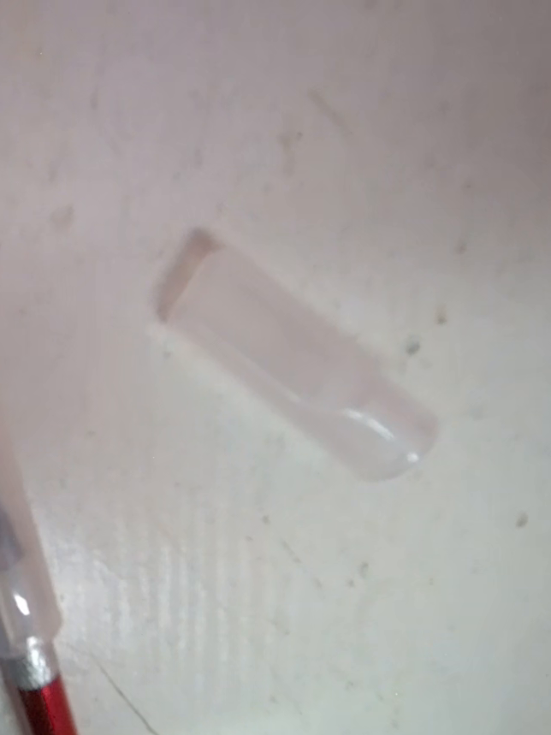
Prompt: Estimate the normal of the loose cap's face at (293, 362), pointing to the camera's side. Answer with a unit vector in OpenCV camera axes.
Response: [0.66, 0.12, -0.74]

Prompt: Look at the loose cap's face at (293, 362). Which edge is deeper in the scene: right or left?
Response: Right.

